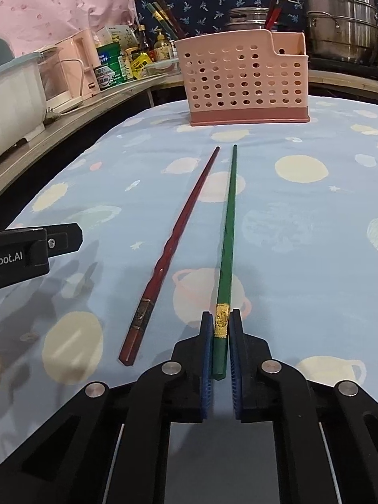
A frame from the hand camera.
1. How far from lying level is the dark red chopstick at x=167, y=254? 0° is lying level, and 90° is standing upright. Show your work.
Ends: upper x=218, y=147; lower x=124, y=365
Axis, lower to upper (right, down, forward): x=0.28, y=-0.74, z=0.61
Up: x=-0.23, y=-0.66, z=-0.71
Result: 0 degrees
